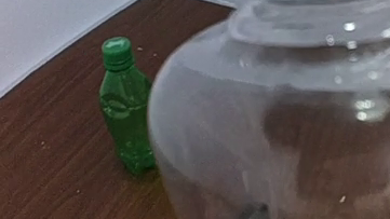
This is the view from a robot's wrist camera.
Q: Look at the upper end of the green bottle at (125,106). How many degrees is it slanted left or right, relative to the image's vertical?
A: Left by 8°.
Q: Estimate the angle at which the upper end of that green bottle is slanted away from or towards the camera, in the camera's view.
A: Towards the camera by 33°.
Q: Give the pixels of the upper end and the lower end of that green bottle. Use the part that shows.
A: (119,37) and (137,174)
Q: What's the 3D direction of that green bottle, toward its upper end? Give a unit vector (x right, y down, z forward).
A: x=-0.02, y=-0.84, z=-0.54
